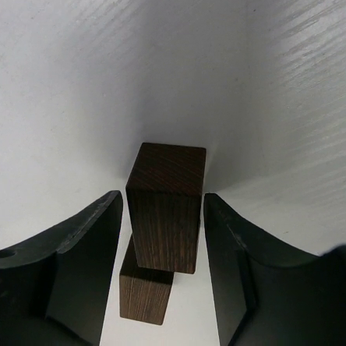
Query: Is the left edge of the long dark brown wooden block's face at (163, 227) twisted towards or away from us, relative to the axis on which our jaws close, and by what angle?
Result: 11 degrees away.
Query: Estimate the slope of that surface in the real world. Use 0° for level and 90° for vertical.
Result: 3 degrees.
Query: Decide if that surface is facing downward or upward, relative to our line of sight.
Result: Down.
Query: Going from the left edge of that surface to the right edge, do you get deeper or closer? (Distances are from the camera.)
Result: Closer.
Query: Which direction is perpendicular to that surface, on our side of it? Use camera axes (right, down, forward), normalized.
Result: [-0.20, 0.67, -0.71]
